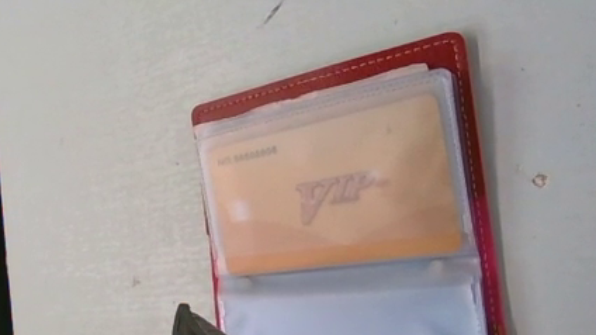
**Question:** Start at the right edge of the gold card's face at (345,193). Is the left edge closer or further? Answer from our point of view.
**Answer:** Further

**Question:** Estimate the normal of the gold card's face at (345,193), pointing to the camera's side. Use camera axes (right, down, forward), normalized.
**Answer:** [-0.33, -0.02, -0.94]

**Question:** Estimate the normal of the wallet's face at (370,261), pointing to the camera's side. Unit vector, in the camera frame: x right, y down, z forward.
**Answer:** [-0.33, -0.01, -0.94]

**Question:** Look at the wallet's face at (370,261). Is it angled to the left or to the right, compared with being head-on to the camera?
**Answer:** Left

